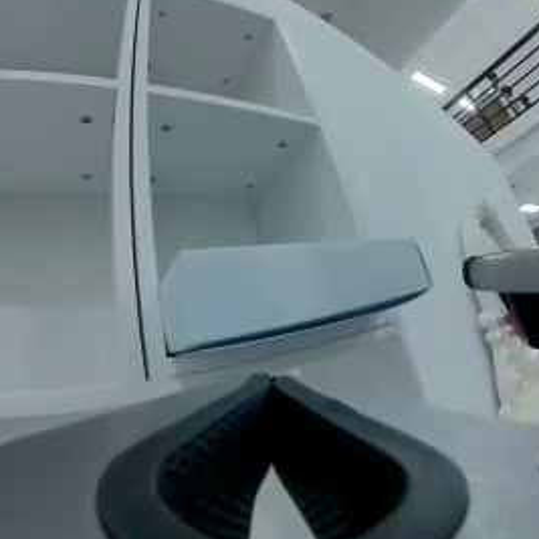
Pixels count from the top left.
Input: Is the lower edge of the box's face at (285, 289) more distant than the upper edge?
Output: no
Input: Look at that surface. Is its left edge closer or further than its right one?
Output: closer
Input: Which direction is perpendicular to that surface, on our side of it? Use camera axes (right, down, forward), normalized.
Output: (0.39, -0.30, -0.87)
